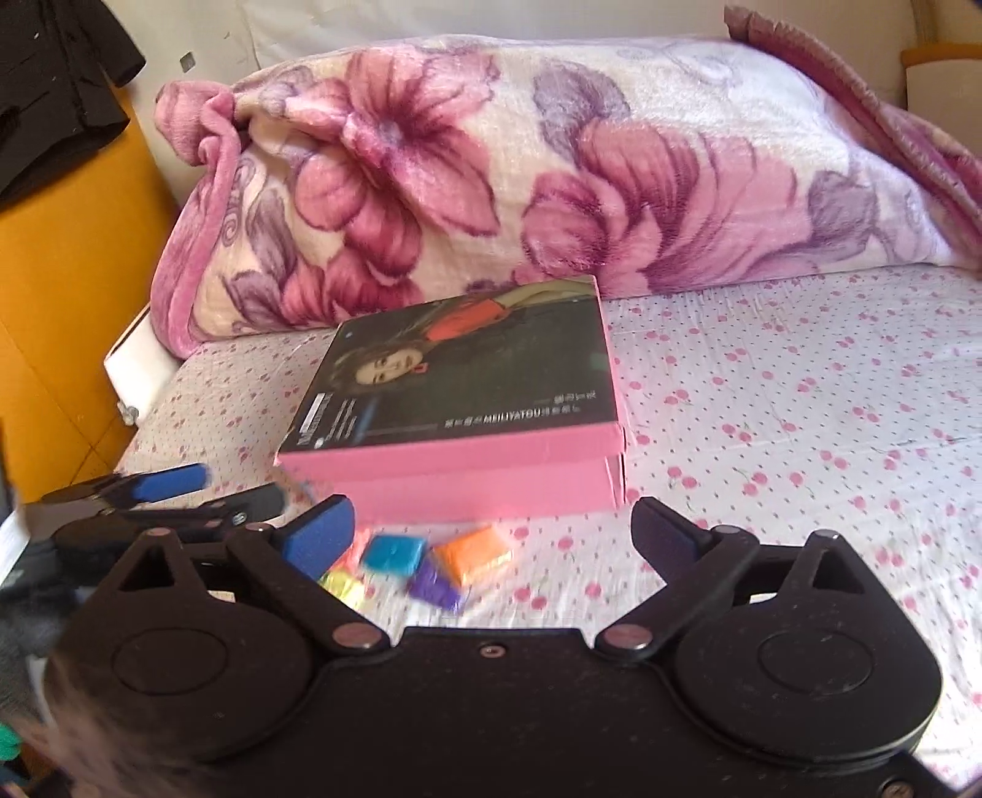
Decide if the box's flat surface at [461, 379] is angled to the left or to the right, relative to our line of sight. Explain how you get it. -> Normal (right, down, forward): (-0.25, -0.71, -0.66)
Result: Left.
